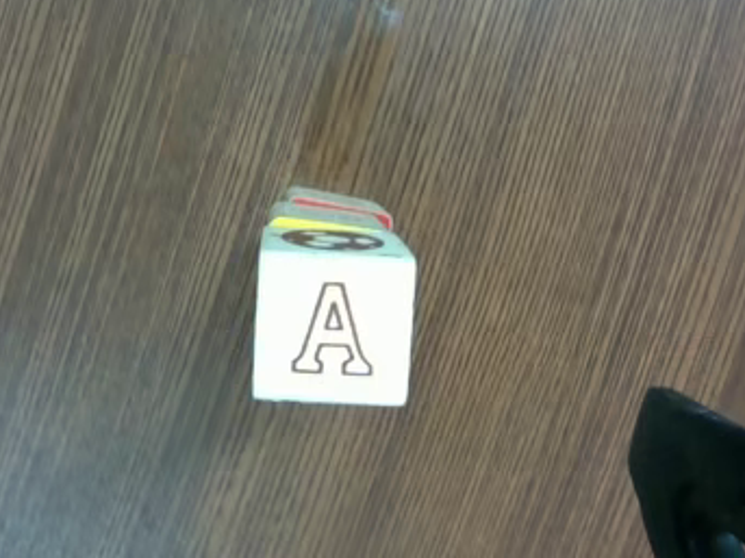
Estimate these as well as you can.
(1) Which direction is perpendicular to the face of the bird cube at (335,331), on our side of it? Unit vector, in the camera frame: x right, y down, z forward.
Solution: x=0.12, y=0.21, z=-0.97
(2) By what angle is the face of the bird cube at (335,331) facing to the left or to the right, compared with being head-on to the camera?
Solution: 4° right.
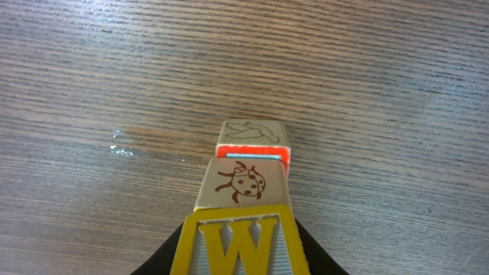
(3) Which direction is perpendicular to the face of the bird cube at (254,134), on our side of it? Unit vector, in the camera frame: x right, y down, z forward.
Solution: x=0.03, y=-0.92, z=-0.40
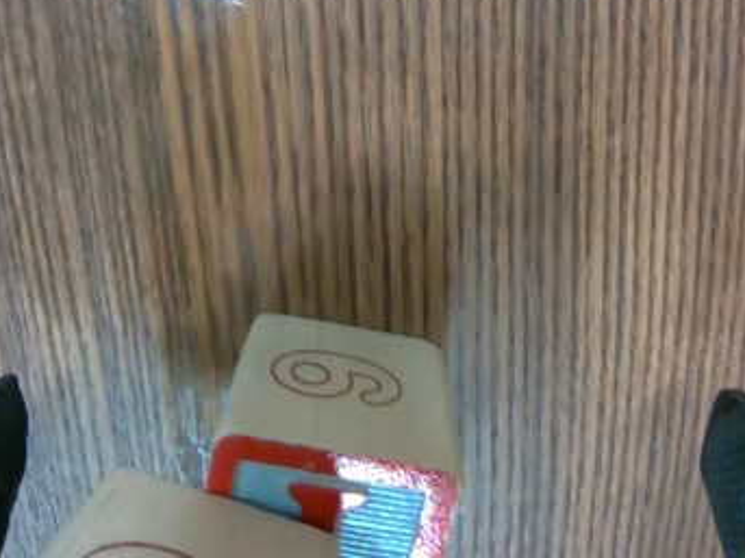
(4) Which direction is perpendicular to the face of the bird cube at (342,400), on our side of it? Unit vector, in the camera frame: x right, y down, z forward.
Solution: x=0.18, y=-0.89, z=-0.43
